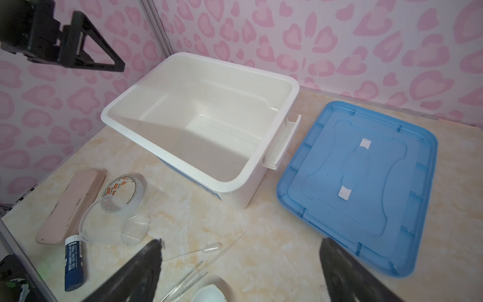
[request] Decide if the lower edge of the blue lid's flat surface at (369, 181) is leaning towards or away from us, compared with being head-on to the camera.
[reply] Towards.
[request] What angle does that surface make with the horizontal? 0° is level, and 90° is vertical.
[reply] 1 deg.
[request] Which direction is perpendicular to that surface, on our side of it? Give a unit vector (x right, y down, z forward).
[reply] [-0.13, -0.56, -0.82]
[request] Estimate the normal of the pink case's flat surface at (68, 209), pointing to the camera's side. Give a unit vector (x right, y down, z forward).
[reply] [-0.07, -0.56, -0.82]
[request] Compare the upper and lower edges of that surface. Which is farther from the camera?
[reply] Upper.
